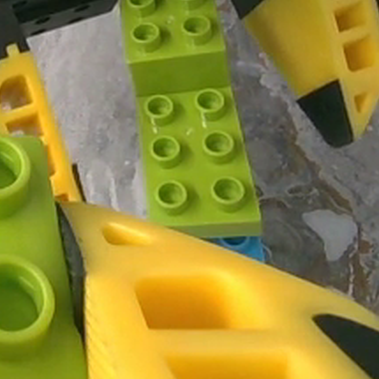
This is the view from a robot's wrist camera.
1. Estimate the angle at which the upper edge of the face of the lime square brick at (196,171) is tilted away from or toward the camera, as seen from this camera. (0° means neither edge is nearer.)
Away from the camera by 27 degrees.
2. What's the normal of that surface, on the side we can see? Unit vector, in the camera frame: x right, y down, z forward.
x=-0.11, y=-0.43, z=-0.90
